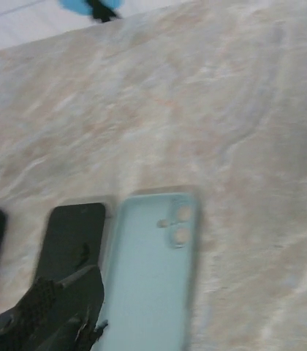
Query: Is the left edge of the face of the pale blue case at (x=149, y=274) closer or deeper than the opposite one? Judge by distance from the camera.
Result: Deeper
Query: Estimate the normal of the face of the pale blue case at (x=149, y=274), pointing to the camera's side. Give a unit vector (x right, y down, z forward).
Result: x=-0.50, y=-0.37, z=-0.78
